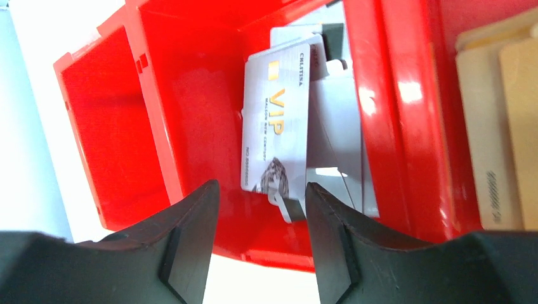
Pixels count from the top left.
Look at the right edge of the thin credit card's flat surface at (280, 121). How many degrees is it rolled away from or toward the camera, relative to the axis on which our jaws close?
toward by 37°
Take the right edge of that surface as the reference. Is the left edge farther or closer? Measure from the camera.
farther
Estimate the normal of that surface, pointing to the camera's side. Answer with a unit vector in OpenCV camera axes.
[-0.59, 0.19, -0.78]
